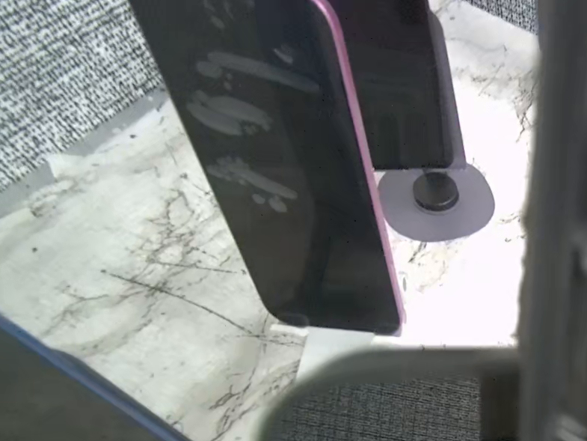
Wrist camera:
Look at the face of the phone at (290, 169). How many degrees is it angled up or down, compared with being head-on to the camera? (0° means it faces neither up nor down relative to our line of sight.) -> Down by 28 degrees
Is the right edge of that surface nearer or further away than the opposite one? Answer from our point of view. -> Nearer
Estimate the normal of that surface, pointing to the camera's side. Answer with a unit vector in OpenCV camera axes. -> x=-0.37, y=0.49, z=-0.79
